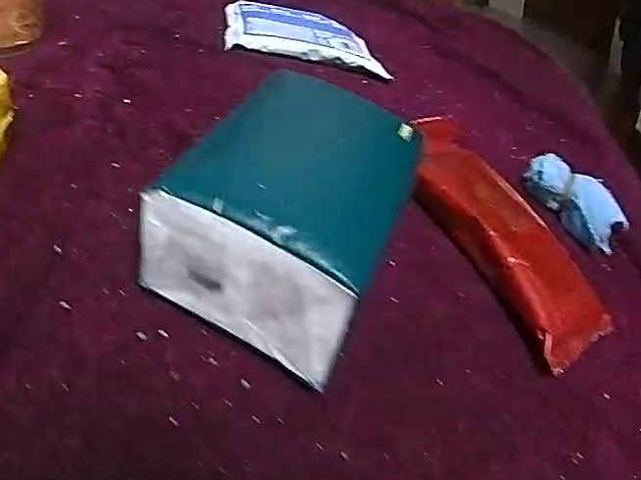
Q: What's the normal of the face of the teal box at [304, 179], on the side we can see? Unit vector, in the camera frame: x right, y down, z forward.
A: [0.30, -0.76, -0.58]
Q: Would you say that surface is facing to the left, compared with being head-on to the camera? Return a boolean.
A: False
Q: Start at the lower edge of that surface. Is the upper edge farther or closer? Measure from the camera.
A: Farther.
